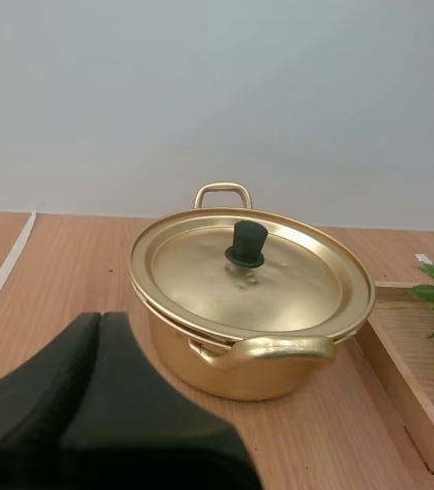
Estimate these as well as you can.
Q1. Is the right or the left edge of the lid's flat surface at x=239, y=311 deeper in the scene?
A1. The right edge.

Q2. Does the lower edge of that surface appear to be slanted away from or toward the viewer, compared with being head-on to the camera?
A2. Toward the viewer.

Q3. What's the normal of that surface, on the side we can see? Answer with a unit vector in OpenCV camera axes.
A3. [0.11, -0.85, -0.51]

